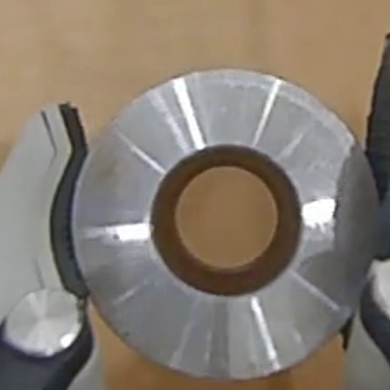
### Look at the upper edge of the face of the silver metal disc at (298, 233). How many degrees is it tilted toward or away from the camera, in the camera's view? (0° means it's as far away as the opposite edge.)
away by 3°

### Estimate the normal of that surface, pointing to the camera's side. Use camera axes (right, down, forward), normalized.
(-0.01, -0.09, -1.00)

